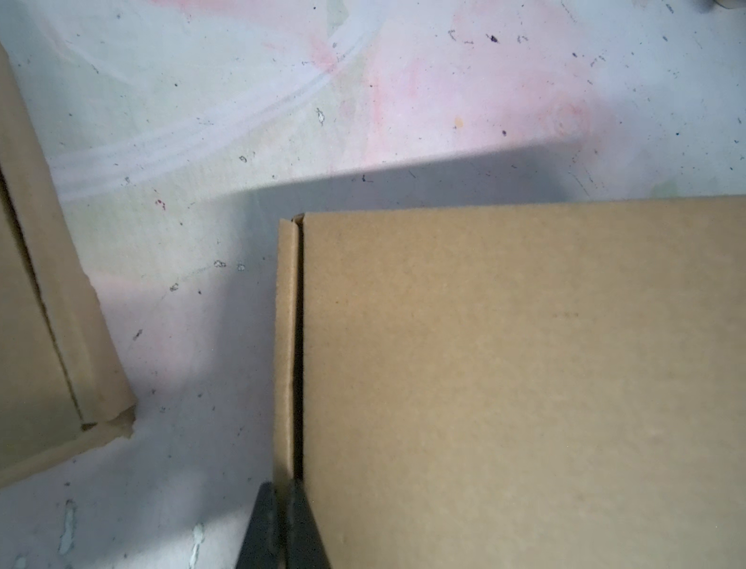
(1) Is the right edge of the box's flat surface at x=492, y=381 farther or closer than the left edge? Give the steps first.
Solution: Normal (right, down, forward): x=0.26, y=-0.24, z=-0.94
Result: Farther.
